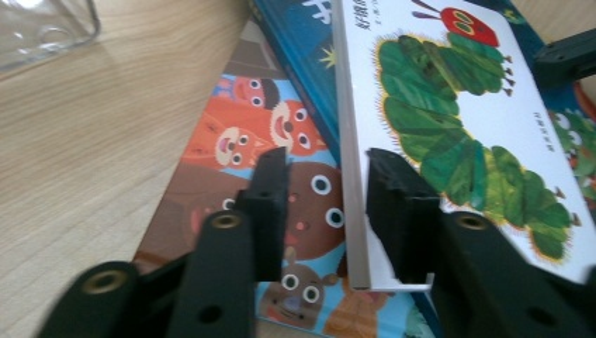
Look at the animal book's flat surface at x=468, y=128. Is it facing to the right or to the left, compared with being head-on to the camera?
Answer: To the right.
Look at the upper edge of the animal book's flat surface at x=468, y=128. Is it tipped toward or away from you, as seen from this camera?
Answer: Away from me.
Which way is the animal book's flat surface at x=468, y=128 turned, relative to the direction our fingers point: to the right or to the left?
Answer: To the right.
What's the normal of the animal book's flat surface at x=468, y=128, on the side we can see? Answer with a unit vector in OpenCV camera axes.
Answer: [0.29, -0.39, -0.87]
